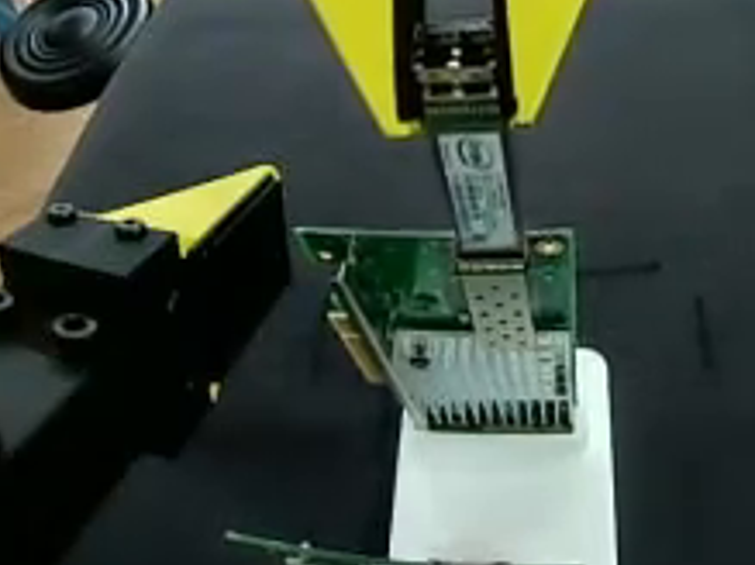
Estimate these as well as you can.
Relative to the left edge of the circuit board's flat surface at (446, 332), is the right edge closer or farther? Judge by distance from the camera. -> closer
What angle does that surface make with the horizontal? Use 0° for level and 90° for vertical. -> 87°
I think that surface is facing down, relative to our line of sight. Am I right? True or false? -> true
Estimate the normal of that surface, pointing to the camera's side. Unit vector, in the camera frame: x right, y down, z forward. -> [-0.19, 0.84, -0.51]
